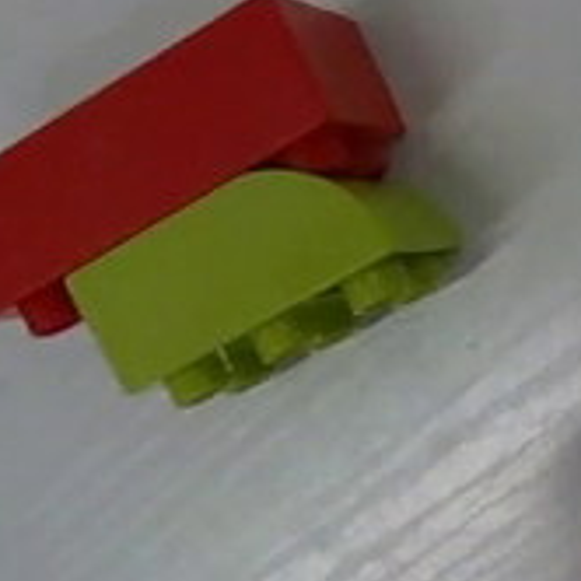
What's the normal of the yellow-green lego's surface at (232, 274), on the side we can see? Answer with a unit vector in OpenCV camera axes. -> x=-0.40, y=0.04, z=-0.92
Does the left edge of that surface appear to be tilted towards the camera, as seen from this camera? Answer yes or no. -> No.
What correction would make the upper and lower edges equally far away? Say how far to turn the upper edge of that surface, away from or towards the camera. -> Turn it away from the camera by 2 deg.
